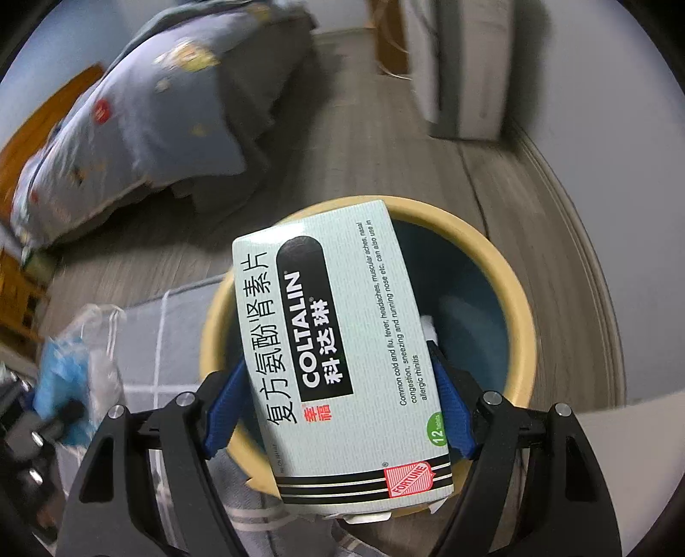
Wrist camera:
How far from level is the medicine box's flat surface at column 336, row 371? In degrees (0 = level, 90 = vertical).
10 deg
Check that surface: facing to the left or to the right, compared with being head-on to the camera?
To the left
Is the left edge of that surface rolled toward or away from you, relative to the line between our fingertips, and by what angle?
8 deg away from me
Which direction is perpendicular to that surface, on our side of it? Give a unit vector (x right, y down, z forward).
x=-0.13, y=-0.31, z=-0.94
